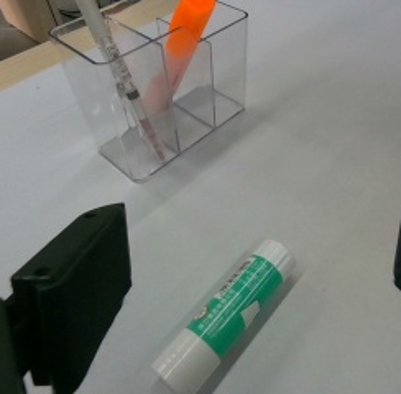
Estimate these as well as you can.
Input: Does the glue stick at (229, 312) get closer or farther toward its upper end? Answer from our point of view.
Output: farther
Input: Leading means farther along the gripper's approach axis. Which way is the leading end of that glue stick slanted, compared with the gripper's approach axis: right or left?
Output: right
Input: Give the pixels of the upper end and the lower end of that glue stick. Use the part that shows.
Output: (284, 247) and (168, 385)
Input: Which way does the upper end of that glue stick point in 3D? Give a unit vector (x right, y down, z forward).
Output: x=0.67, y=-0.61, z=0.41
